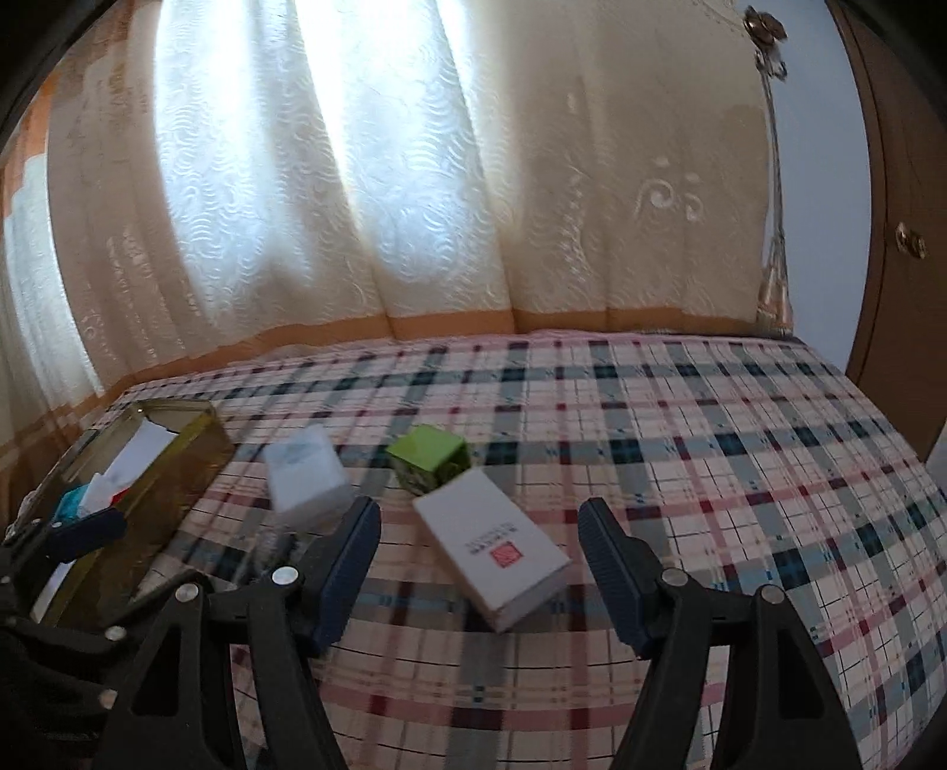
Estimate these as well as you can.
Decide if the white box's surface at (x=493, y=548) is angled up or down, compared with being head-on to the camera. up
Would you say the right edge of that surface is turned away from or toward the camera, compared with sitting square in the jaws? toward
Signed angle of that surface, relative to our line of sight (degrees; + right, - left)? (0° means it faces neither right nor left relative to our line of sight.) -7
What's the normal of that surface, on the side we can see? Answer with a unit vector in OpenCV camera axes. x=-0.15, y=-0.84, z=-0.52
